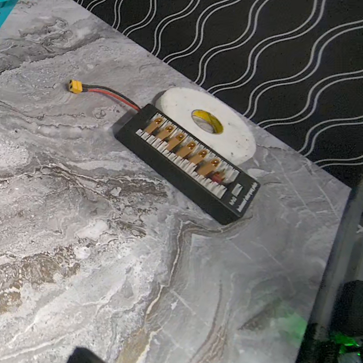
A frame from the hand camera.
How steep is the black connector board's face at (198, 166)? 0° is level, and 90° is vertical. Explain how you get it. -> Normal (right, down, forward): [0.63, -0.52, -0.58]
Up: [0.65, -0.54, -0.53]
Result: 4°.
